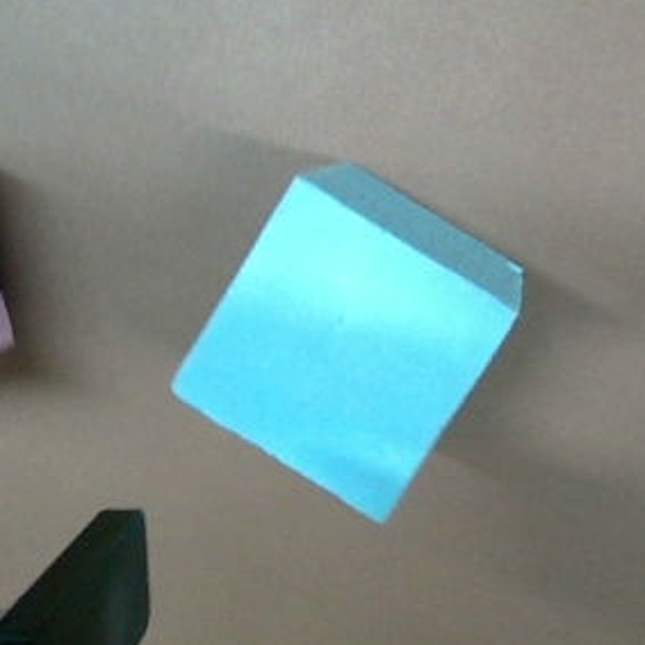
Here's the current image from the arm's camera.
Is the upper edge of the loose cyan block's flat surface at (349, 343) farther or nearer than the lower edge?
Nearer

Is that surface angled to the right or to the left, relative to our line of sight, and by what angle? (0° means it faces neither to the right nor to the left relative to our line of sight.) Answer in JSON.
{"direction": "left", "degrees": 13}

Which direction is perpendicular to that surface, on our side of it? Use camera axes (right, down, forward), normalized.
[-0.24, 0.21, -0.95]

